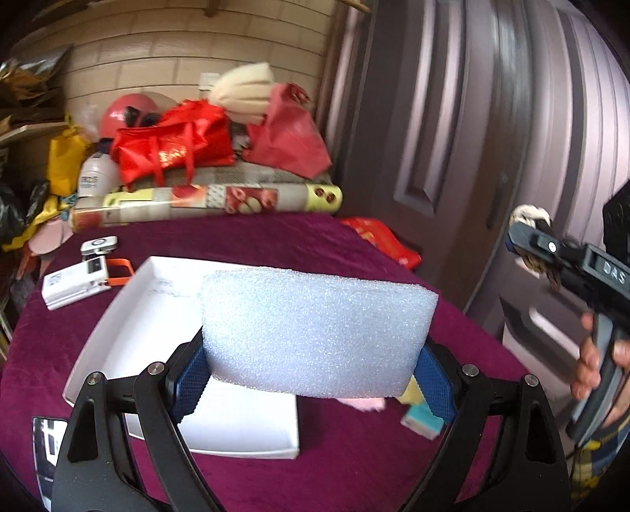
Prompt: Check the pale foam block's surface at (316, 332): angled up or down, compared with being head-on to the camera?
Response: Down.

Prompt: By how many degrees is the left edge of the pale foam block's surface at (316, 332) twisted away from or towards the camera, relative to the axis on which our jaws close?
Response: 2° away from the camera.

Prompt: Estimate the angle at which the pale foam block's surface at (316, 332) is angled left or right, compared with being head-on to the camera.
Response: 0°.

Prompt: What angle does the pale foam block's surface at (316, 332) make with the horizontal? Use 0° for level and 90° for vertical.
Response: 68°.

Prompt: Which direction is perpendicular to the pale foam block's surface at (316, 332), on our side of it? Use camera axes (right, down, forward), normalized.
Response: (0.00, 0.10, -0.99)

